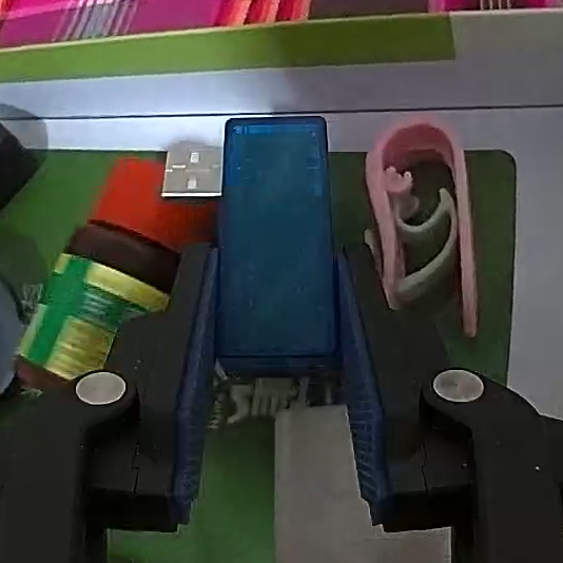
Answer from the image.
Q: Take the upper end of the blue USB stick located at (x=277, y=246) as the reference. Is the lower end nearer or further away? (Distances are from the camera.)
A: nearer
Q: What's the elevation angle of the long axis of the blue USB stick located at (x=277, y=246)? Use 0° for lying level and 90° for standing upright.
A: 5 degrees
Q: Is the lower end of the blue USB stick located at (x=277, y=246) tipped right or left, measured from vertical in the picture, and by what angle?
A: 1 degree left
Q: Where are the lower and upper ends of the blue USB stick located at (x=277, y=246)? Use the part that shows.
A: (x=275, y=376) and (x=279, y=116)
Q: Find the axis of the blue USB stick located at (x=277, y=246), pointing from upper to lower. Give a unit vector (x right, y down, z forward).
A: (-0.01, 0.97, -0.25)
